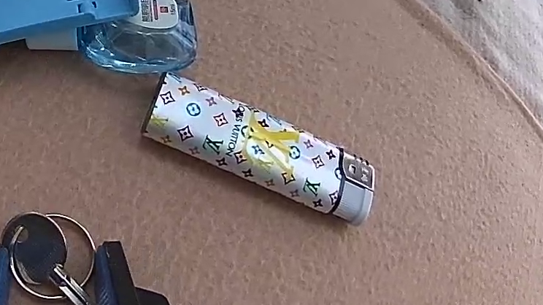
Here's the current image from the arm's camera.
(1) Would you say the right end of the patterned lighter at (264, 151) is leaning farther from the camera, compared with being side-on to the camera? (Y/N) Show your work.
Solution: Ends: right (374, 202); left (152, 103)
Axis, left to right (right, down, forward): x=0.88, y=0.38, z=0.29
Result: Y
